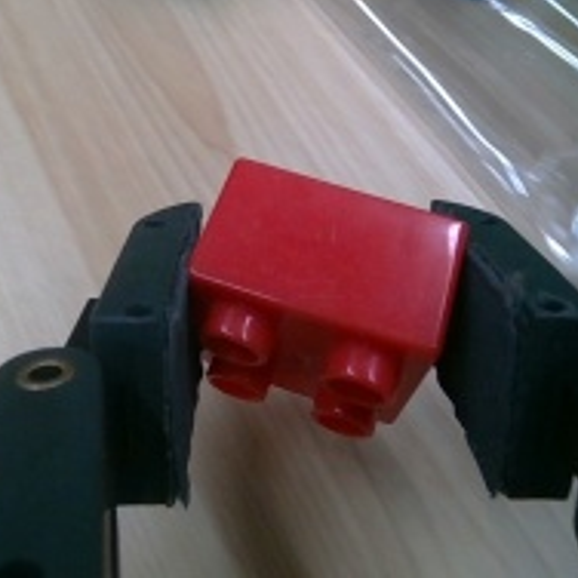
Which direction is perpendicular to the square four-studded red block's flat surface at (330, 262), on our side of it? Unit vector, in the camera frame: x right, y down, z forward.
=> (0.03, -0.37, -0.93)
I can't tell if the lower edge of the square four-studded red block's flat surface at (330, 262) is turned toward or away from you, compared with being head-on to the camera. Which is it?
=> toward
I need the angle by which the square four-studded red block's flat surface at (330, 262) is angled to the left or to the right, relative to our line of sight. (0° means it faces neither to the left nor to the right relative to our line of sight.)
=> right by 5°
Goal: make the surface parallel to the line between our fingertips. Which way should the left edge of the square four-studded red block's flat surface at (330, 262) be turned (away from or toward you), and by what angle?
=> turn it toward me by 1°
